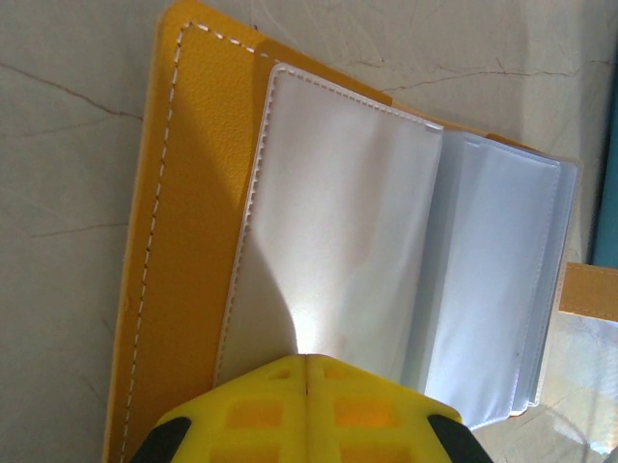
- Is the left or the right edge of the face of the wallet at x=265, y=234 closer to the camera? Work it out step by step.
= Normal (right, down, forward): (0.52, 0.16, -0.84)
Result: The left edge.
